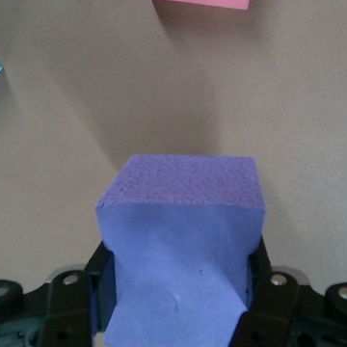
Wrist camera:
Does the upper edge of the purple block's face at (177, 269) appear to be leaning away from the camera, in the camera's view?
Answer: no
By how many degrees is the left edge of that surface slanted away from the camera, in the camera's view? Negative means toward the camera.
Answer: 6
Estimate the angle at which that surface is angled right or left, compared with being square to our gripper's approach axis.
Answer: 1 degree left
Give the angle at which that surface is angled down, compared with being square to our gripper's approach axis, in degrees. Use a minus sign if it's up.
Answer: 4
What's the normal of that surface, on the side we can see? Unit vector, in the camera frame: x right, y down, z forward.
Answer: (-0.10, 0.30, -0.95)
